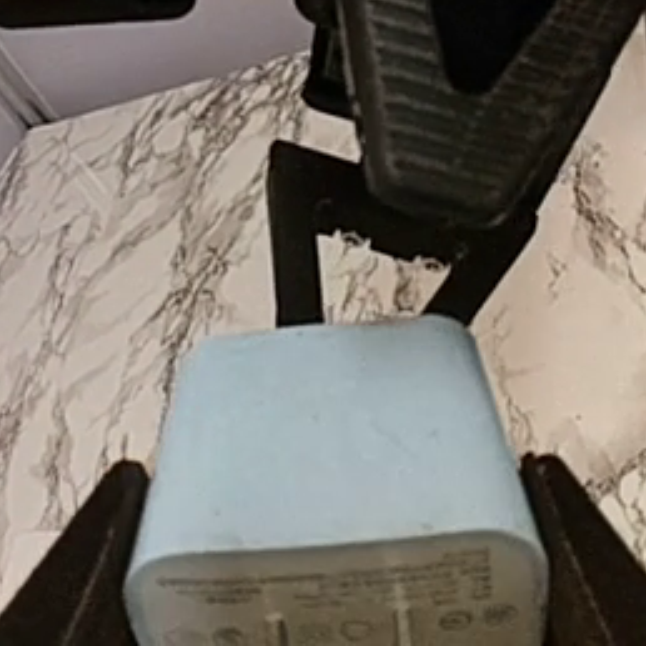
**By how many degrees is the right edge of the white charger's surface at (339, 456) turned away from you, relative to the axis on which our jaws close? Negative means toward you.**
-4

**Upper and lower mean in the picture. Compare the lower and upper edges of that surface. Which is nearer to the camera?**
Lower.

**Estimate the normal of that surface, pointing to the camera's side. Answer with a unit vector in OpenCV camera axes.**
[-0.09, -0.86, -0.51]

